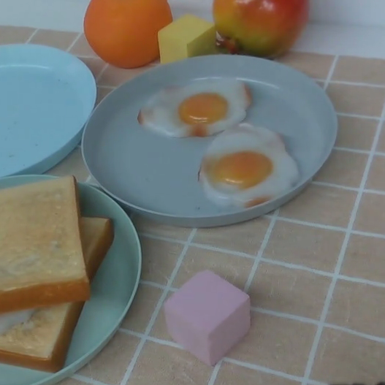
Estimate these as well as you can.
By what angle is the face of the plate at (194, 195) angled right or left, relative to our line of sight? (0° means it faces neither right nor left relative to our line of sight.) 11° left
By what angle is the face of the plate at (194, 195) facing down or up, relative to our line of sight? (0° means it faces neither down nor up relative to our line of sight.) 44° up
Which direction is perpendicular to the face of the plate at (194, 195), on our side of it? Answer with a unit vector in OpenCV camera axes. x=-0.14, y=-0.69, z=-0.71
